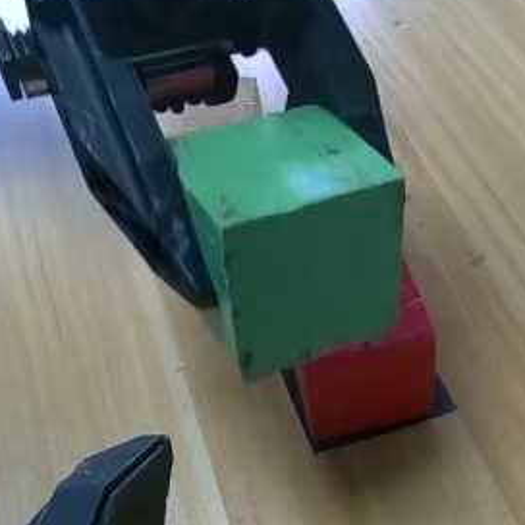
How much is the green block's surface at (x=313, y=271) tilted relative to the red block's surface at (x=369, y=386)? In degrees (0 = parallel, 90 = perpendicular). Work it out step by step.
Normal (right, down, forward): x=0.32, y=0.48, z=-0.82
Other normal: x=0.16, y=0.61, z=-0.78
Result: 12°

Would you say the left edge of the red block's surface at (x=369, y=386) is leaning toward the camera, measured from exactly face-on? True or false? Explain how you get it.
Normal (right, down, forward): x=0.16, y=0.61, z=-0.78
Result: true

